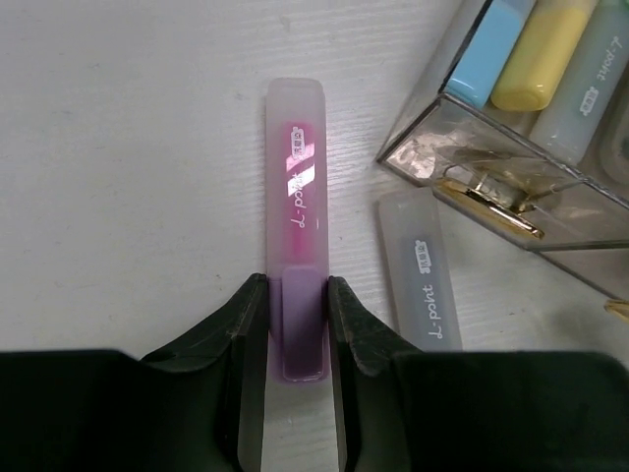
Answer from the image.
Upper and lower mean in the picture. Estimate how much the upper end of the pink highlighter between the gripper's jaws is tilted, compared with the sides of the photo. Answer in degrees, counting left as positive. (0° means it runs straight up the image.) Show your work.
Ends: upper (295,79); lower (298,382)
Result: 1
